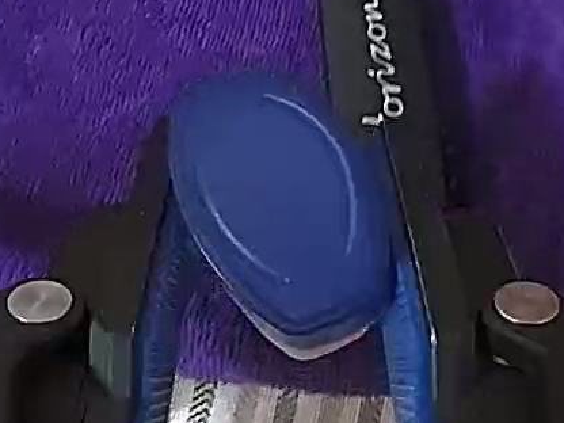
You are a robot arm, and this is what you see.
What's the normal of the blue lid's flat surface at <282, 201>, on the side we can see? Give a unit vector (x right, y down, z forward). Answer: (-0.01, -0.33, -0.94)
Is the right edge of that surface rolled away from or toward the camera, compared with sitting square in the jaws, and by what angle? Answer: Toward by 1°.
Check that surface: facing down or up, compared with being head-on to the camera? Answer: Up.
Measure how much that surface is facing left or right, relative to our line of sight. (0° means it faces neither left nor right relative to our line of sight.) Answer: 0°.
